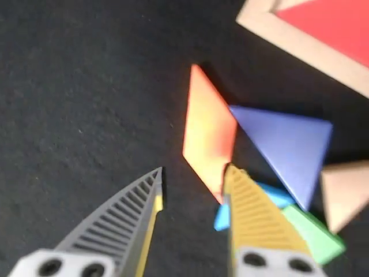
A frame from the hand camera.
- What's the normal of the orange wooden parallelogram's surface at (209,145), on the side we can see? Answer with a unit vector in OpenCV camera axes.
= (-0.18, 0.30, -0.94)
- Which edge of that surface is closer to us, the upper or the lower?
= upper
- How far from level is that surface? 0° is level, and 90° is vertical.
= 1 degree
